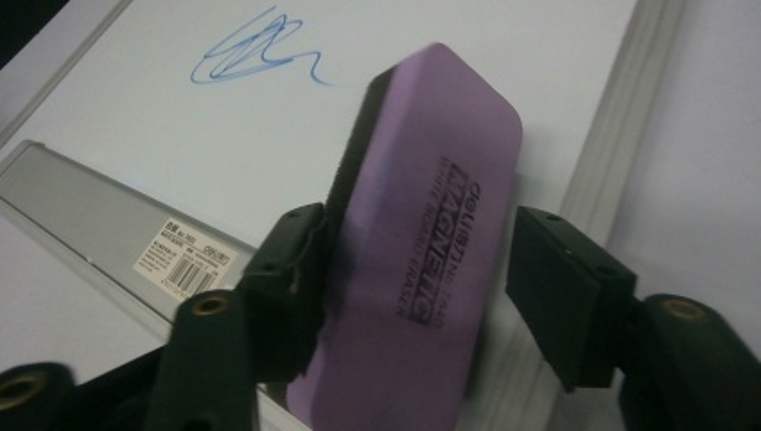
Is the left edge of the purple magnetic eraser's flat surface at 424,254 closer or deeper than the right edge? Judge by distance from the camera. Closer
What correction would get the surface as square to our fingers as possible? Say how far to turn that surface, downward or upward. Turn it 22° down
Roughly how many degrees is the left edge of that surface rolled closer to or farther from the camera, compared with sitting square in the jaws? 34° closer
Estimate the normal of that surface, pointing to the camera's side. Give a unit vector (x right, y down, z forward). x=0.56, y=-0.05, z=-0.82
